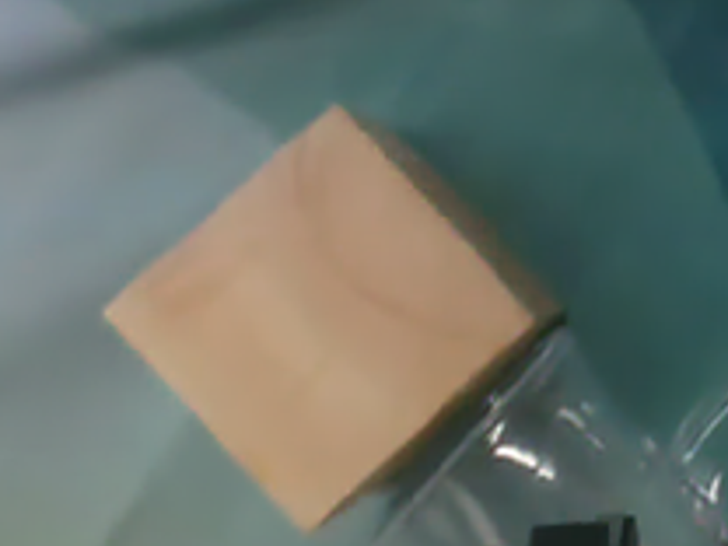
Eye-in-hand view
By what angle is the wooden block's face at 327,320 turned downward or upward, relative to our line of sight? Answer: 0 degrees
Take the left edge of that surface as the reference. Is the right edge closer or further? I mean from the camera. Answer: closer
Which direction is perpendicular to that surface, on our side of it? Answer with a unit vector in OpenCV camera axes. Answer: x=-0.22, y=-0.03, z=-0.97
